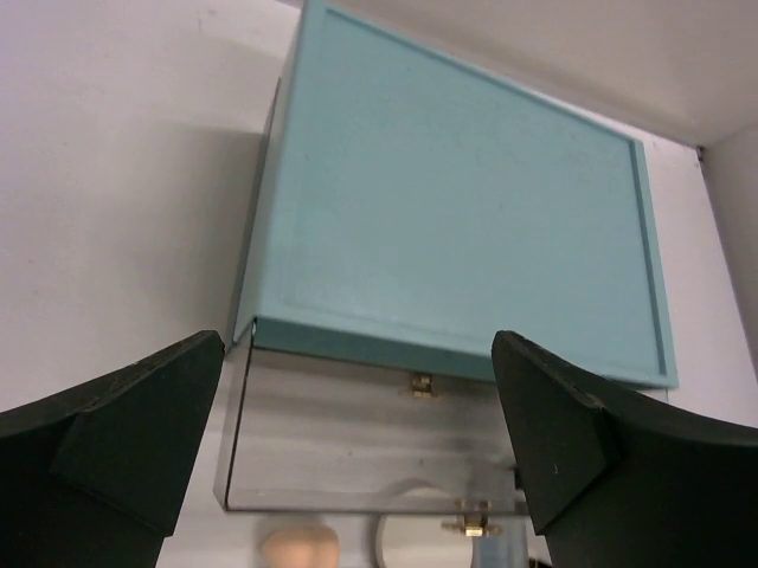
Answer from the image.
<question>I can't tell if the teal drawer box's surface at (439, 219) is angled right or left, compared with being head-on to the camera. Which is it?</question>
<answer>right</answer>
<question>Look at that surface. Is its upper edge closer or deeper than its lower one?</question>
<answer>deeper</answer>
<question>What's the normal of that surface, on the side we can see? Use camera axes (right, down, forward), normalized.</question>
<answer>(0.40, -0.30, -0.87)</answer>
